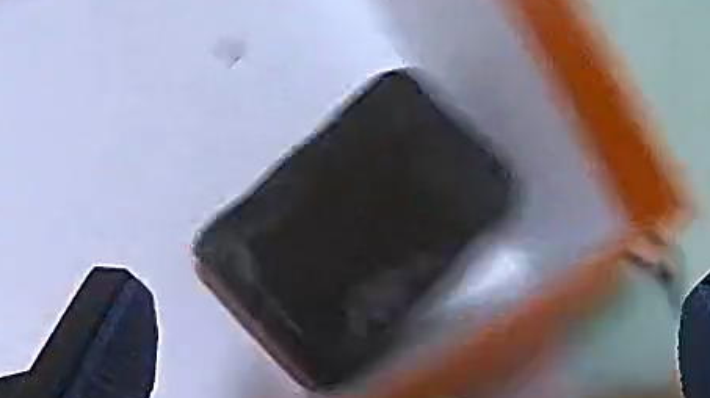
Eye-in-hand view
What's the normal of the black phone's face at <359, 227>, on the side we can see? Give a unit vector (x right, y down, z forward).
x=0.23, y=-0.21, z=-0.95
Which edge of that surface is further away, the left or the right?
the right edge
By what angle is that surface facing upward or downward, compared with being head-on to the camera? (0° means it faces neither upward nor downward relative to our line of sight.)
11° upward
